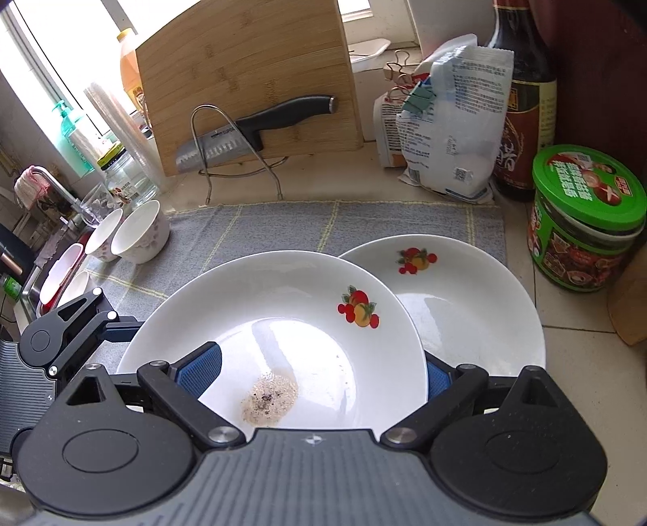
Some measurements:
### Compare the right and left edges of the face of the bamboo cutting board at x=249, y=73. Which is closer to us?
right

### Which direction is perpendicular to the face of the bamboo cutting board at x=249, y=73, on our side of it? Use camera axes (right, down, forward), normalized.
(-0.44, 0.50, -0.75)

